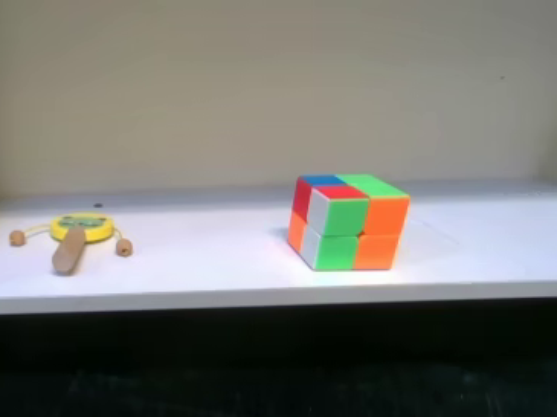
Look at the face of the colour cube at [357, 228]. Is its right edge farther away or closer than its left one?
Farther away.
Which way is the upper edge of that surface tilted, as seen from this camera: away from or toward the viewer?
Toward.
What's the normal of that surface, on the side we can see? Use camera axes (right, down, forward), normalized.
(0.30, 0.40, -0.87)
